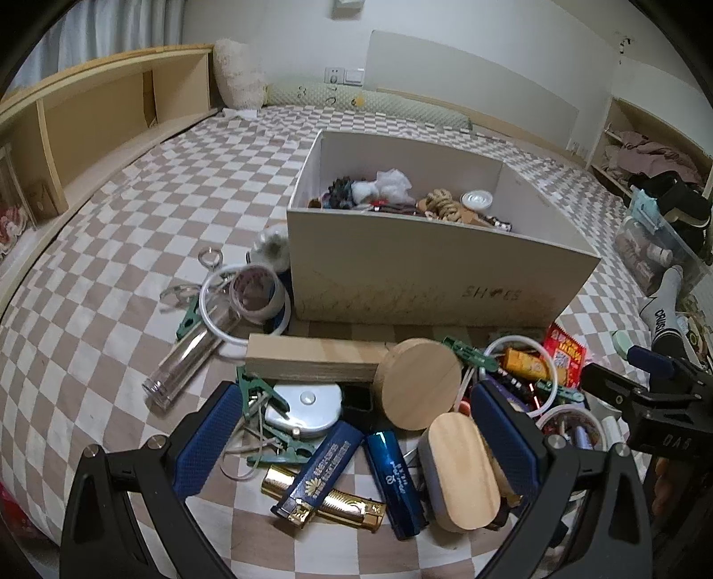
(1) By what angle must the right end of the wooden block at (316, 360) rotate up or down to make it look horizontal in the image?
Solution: Turn it 3 degrees up
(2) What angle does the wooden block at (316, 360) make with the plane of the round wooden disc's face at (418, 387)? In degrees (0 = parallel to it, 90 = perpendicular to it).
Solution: 3 degrees
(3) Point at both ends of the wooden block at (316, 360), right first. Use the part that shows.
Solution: (387, 362) and (245, 355)
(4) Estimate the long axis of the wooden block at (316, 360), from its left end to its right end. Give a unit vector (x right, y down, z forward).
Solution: x=0.97, y=0.09, z=0.24
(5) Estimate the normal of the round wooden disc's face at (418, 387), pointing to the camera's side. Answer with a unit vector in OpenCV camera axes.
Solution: x=0.29, y=-0.07, z=-0.95
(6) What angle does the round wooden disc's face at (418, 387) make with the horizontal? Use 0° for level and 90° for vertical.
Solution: 39 degrees
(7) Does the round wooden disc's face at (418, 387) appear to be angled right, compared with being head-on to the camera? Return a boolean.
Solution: True
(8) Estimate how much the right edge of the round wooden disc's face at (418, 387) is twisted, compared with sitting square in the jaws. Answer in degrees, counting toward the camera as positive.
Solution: -16
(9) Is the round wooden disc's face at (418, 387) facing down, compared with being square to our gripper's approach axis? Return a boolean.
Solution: False
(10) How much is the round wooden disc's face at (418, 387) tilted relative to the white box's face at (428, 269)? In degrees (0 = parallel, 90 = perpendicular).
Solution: 51 degrees
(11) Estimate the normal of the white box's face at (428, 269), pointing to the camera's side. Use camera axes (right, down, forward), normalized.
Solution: x=0.03, y=0.71, z=-0.70
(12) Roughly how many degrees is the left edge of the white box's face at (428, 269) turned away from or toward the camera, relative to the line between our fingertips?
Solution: 1 degree toward
